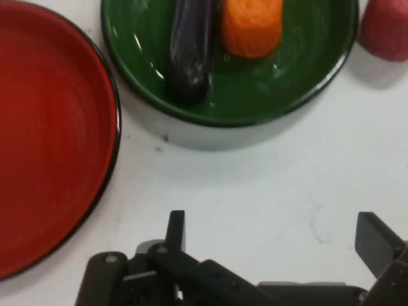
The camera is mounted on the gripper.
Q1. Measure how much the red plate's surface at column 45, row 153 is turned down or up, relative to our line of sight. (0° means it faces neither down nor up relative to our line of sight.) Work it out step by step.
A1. Normal (right, down, forward): x=-0.04, y=-0.20, z=-0.98
Result: 12° up

